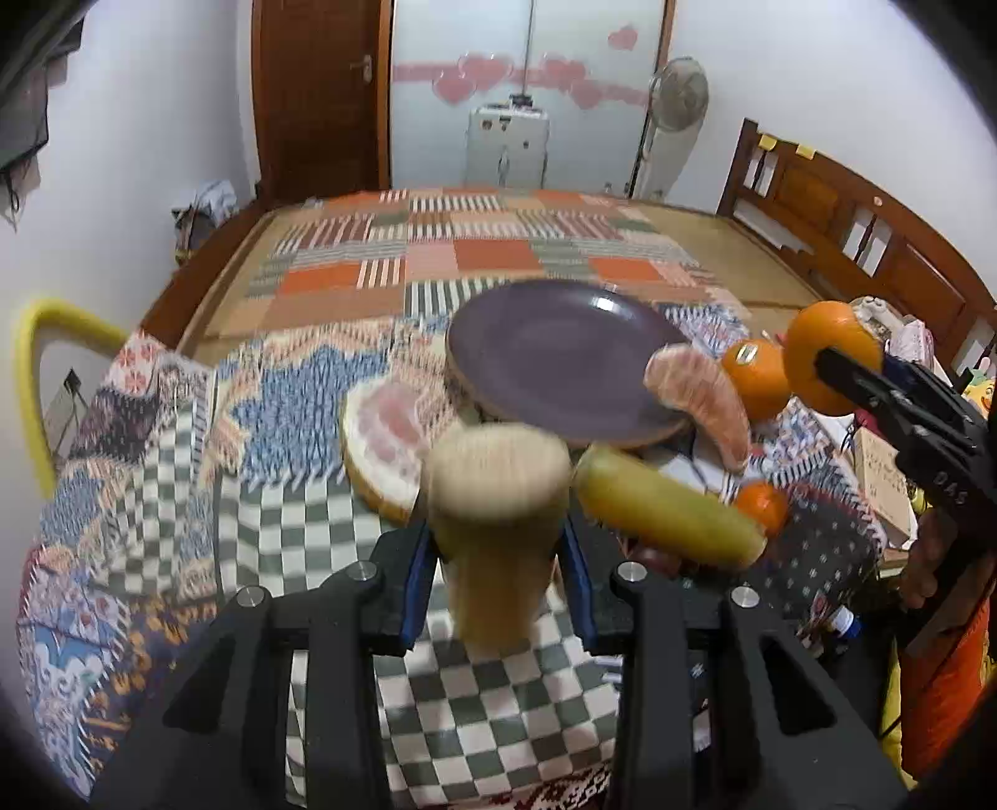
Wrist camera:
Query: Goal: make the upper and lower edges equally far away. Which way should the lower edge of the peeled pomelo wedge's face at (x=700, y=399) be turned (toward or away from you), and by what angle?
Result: Turn it away from me by 1°
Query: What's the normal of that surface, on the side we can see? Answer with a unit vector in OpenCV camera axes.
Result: [0.01, 0.01, -1.00]
